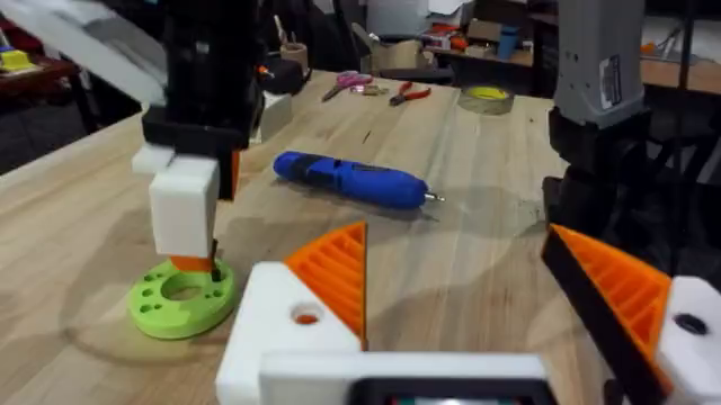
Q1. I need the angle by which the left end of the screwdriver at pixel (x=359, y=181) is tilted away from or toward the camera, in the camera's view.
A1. Away from the camera by 22°

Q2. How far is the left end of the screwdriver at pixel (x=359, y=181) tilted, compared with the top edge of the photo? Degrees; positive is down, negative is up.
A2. -13

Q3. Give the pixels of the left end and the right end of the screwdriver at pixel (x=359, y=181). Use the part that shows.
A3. (x=274, y=161) and (x=444, y=200)

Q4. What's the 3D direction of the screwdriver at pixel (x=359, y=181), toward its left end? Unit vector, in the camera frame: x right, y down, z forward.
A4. x=-0.91, y=-0.22, z=0.35

